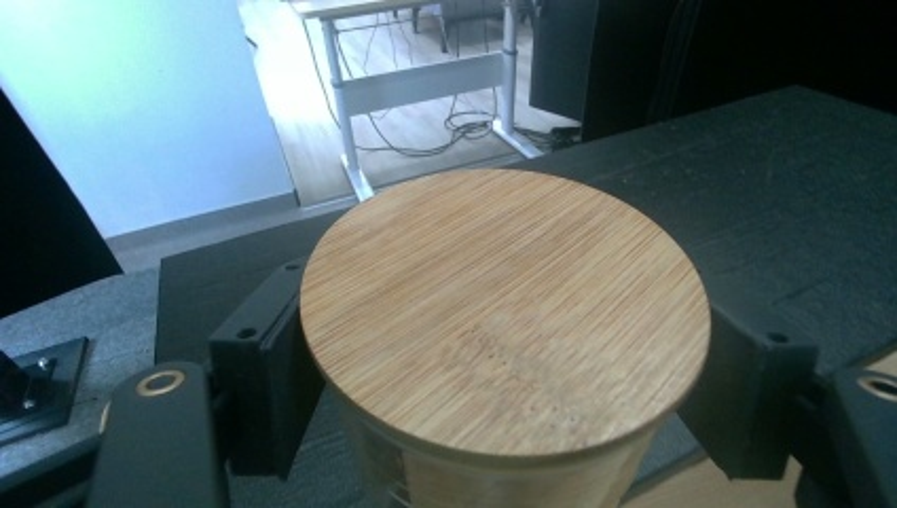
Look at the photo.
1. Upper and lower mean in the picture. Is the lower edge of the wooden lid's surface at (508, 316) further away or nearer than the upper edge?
Nearer
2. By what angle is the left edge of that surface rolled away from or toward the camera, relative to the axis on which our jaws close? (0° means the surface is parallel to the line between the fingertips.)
0°
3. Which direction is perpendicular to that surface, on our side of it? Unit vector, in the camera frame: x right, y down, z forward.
[0.01, -0.74, -0.67]
